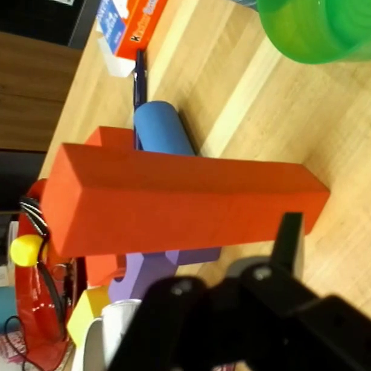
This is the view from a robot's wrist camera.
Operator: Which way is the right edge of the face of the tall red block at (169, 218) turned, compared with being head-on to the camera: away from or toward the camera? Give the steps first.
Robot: Normal (right, down, forward): (0.38, 0.57, -0.72)
Result: Away
